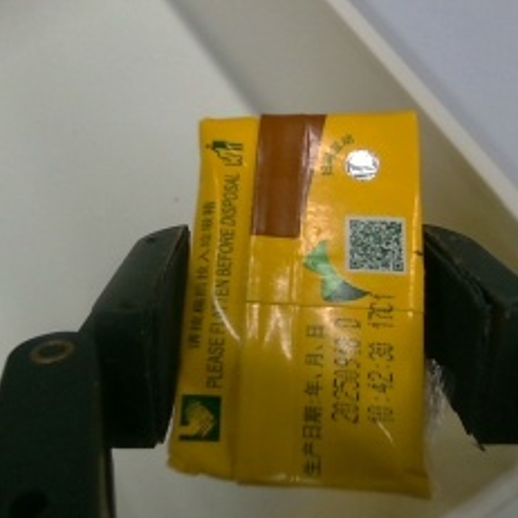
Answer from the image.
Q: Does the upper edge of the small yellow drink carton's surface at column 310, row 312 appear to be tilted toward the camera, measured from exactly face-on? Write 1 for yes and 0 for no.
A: 0
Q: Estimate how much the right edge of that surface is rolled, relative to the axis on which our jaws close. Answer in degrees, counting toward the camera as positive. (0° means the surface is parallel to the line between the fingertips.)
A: 7
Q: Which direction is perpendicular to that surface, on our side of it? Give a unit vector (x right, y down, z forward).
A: x=-0.14, y=-0.25, z=-0.96
